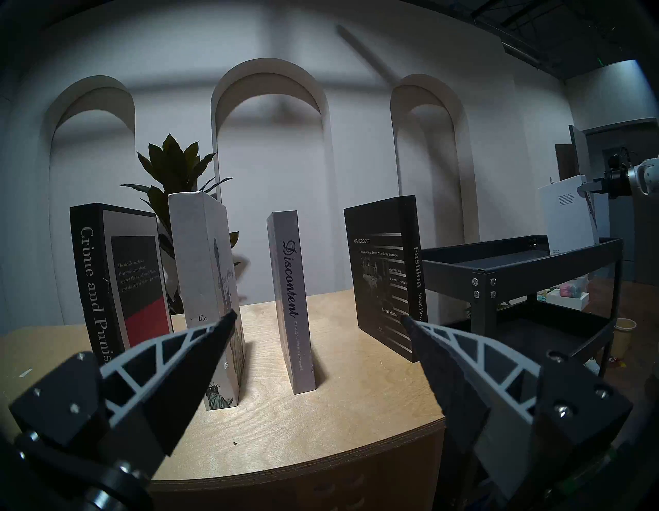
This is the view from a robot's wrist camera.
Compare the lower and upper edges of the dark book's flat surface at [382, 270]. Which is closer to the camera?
the upper edge
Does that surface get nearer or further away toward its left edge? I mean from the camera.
further away
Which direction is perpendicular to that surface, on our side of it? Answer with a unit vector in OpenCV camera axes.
x=-0.91, y=0.17, z=-0.37
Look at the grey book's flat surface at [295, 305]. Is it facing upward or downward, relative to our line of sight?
downward
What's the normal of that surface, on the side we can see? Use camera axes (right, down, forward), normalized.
x=0.23, y=0.09, z=-0.97
